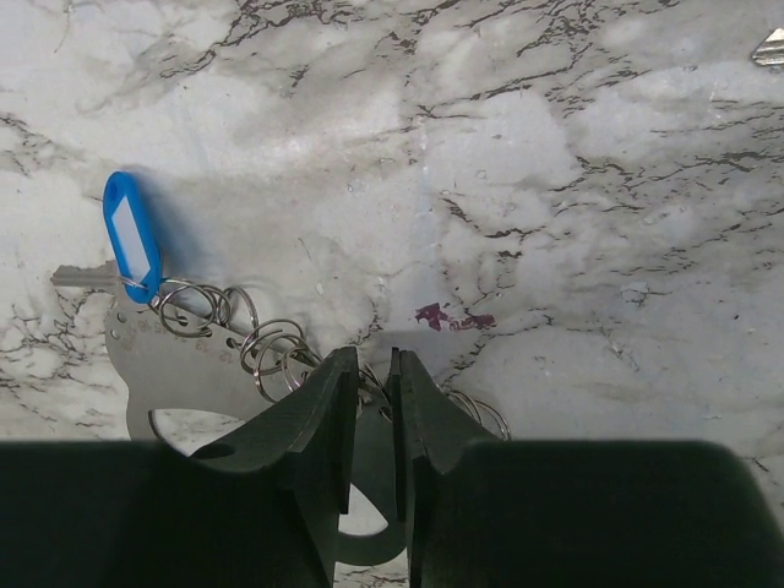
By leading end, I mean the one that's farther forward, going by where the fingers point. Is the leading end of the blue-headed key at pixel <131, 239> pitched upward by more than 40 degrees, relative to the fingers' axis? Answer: No
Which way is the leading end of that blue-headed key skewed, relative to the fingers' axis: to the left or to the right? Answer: Left
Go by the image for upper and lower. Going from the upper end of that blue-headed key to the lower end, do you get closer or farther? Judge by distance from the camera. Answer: Closer
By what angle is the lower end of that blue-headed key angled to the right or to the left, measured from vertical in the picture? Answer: Right by 16 degrees
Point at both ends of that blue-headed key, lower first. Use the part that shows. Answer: <149, 302> and <112, 172>
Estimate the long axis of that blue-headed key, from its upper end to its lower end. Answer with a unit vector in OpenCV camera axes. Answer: x=0.36, y=0.91, z=-0.20
